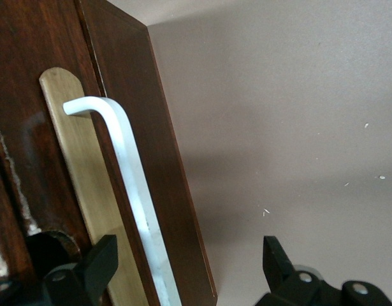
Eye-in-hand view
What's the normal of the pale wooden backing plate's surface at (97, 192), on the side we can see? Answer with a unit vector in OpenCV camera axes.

(0.92, -0.21, -0.33)

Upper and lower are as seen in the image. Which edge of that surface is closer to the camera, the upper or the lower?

Lower

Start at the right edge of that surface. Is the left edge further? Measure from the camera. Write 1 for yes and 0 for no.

0

